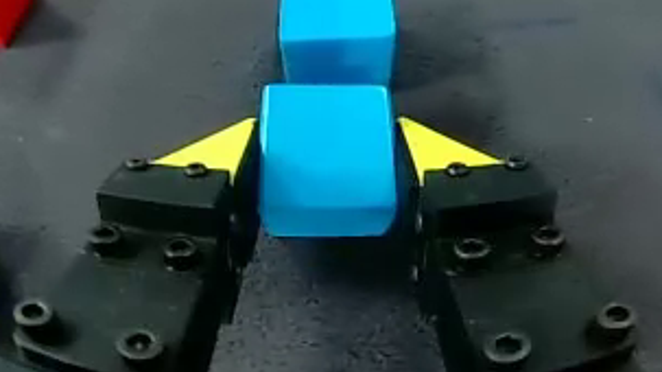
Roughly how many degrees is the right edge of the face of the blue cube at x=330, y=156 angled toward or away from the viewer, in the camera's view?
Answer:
1 degree toward the viewer.
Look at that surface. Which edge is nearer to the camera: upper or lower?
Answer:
The lower edge.
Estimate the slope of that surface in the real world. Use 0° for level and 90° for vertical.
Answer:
0 degrees.
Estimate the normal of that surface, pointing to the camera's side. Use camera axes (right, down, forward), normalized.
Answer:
x=-0.02, y=-0.31, z=-0.95
